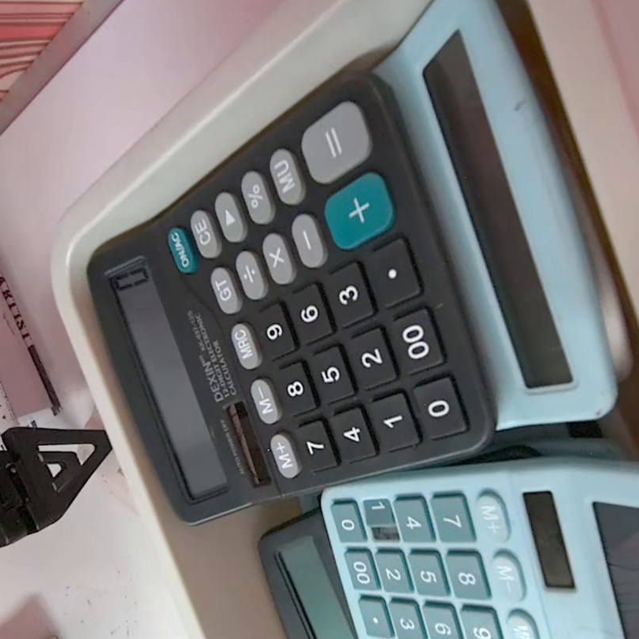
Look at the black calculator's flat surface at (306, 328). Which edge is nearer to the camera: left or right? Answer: Right
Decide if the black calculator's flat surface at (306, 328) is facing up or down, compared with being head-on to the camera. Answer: Down
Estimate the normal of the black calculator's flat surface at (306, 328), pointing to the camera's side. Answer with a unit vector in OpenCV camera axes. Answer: x=-0.46, y=0.11, z=-0.88
